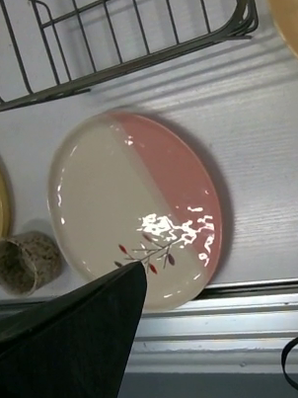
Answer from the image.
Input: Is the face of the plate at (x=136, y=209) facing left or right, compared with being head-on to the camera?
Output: left
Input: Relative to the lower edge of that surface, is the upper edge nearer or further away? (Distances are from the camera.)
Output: nearer
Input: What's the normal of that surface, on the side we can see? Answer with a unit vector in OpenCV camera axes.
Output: [-0.56, 0.22, -0.80]
